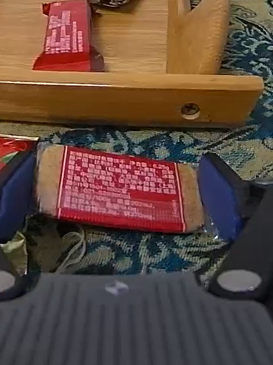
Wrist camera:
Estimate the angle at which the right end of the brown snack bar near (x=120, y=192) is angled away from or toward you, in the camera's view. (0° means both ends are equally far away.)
Away by 8 deg.
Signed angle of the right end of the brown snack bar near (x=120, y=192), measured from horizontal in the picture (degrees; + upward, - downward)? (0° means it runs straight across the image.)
-9
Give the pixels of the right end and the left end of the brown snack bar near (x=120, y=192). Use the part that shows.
(x=206, y=204) and (x=33, y=176)
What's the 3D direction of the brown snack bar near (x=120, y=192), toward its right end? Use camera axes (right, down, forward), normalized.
x=0.97, y=0.15, z=0.17
